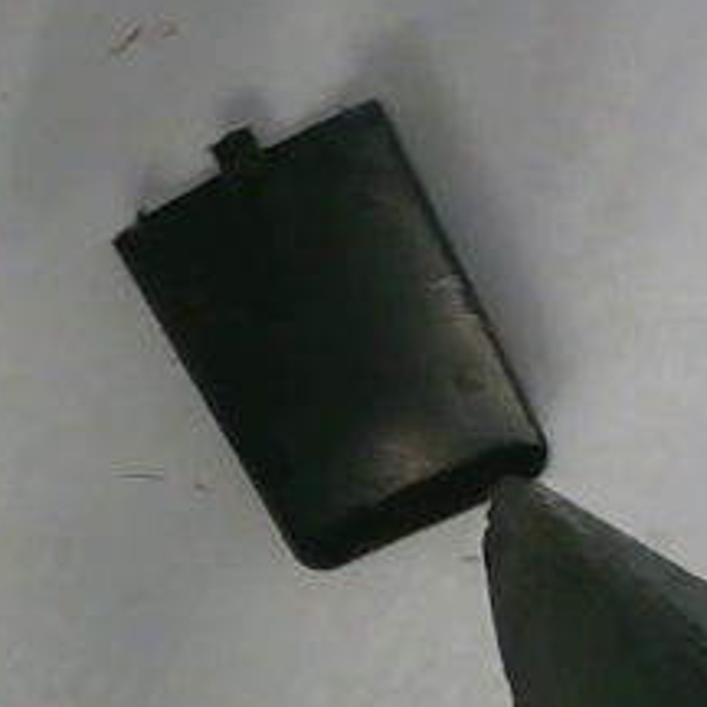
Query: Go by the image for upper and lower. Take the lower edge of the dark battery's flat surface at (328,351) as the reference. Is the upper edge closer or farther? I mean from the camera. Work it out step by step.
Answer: Normal (right, down, forward): (0.03, 0.28, -0.96)
Result: Closer.
